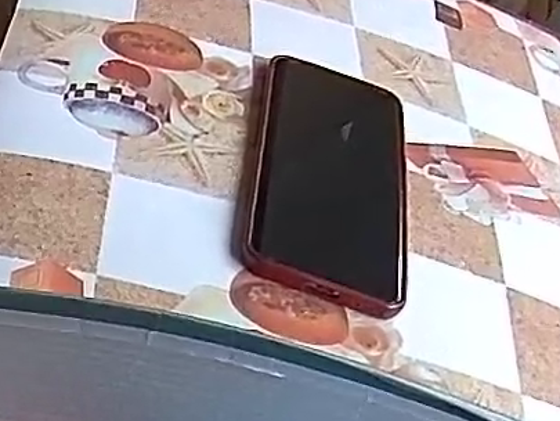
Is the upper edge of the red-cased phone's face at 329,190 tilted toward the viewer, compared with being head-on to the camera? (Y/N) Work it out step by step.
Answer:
Normal (right, down, forward): (0.30, -0.67, -0.68)
Result: N
